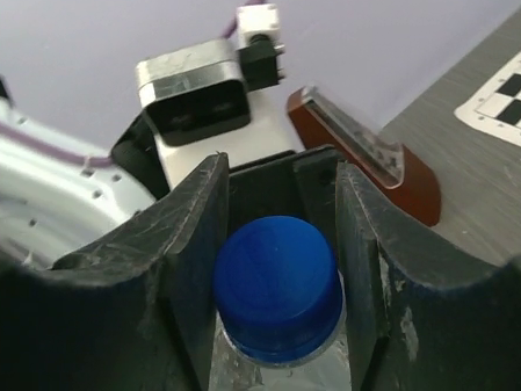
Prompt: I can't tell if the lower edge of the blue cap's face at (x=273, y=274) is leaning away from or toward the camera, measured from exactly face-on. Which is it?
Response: Toward.

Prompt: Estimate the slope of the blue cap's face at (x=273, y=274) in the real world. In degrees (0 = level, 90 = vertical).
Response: 35°.

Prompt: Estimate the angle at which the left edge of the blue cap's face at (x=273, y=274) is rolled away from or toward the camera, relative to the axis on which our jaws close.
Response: Away by 8°.

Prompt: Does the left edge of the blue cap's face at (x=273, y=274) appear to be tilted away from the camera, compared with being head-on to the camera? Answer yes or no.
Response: Yes.

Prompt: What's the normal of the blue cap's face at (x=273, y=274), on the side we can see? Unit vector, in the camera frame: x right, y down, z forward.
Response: [-0.18, -0.57, -0.80]

